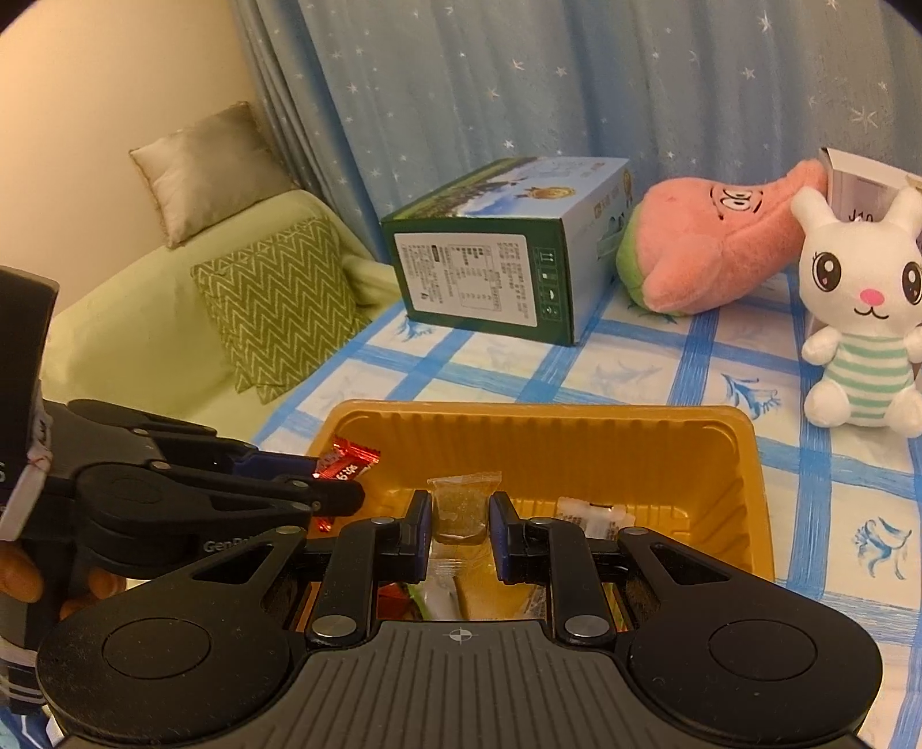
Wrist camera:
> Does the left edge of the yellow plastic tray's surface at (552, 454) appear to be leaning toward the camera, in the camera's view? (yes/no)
no
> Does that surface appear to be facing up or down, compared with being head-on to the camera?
down
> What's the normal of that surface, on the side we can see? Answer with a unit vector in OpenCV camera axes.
(-0.32, 0.46, -0.83)
